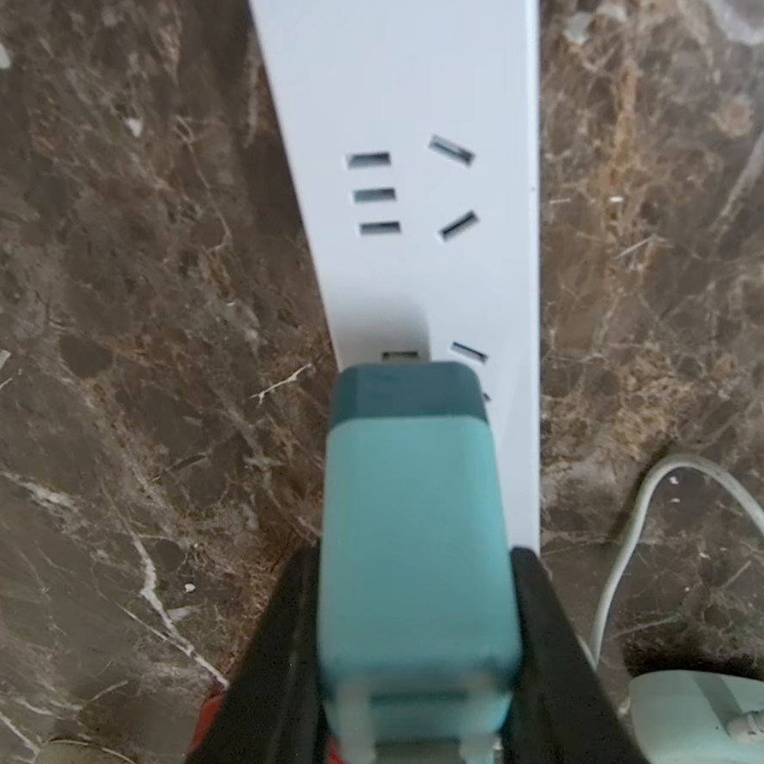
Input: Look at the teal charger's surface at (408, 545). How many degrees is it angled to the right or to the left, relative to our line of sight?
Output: 1° left
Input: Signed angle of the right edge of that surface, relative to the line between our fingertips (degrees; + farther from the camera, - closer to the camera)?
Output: -1
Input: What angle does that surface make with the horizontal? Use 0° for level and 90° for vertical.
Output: 80°
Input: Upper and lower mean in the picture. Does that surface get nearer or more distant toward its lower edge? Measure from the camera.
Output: Nearer
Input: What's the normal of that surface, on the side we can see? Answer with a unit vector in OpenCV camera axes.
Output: x=-0.05, y=-0.57, z=-0.82
